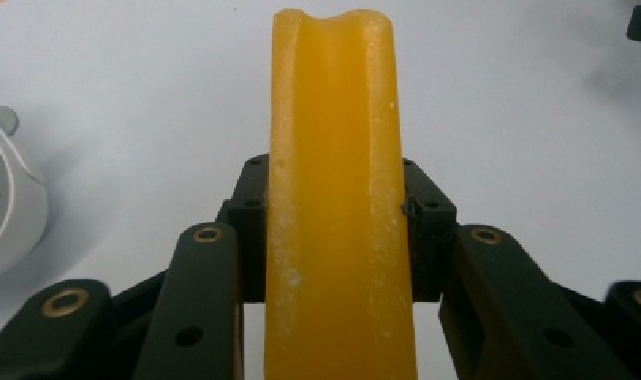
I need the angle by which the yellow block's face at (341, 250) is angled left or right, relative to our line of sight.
right by 7 deg
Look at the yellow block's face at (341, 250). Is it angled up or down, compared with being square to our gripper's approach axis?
up
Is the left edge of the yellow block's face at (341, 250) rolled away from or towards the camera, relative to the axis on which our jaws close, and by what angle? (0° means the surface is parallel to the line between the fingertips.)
towards by 2 deg
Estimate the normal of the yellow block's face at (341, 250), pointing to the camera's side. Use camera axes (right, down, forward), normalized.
x=0.07, y=-0.29, z=-0.95
